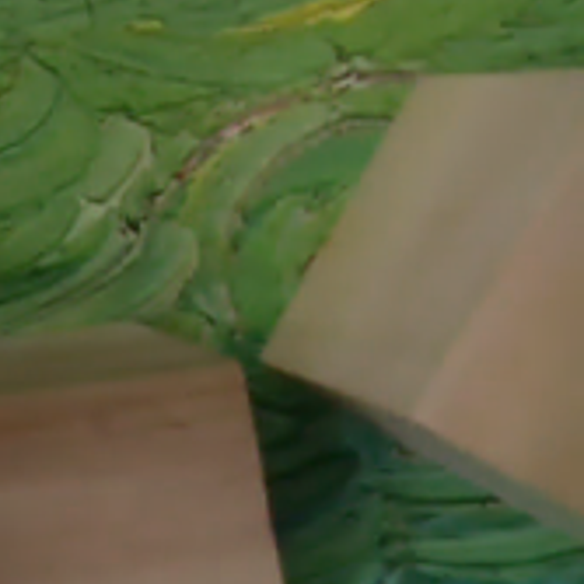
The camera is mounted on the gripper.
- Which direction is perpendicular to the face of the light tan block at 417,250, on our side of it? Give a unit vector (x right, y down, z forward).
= [-0.81, -0.47, -0.36]
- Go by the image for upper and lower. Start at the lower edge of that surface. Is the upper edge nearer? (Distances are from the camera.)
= No
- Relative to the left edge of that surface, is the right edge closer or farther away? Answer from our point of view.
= Closer
